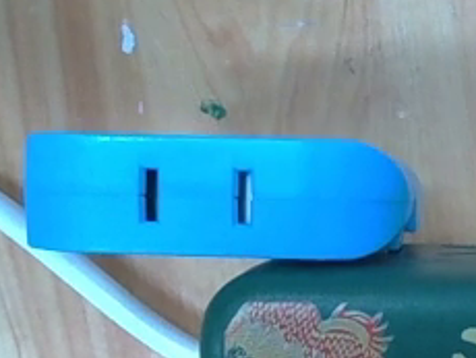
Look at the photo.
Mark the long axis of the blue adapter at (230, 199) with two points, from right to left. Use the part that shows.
(417, 207) and (25, 190)
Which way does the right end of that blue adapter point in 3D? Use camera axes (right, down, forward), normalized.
[0.99, 0.03, -0.13]
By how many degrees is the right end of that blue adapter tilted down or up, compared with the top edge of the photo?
2 degrees down
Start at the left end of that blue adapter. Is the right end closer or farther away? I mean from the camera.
Closer
